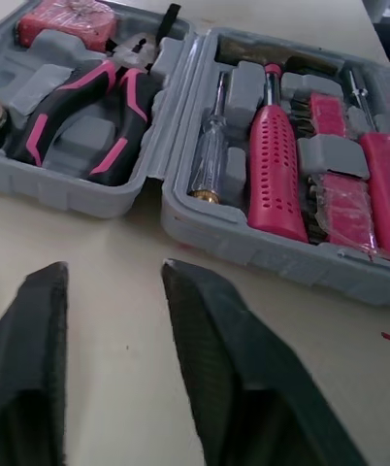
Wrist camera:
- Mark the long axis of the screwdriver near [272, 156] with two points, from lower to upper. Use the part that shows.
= [274, 243] and [269, 64]
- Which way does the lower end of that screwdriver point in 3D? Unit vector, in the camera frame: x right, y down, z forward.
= x=-0.11, y=0.70, z=-0.71
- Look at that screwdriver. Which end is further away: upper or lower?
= Upper.
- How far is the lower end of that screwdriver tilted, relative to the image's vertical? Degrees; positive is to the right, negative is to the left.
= 2
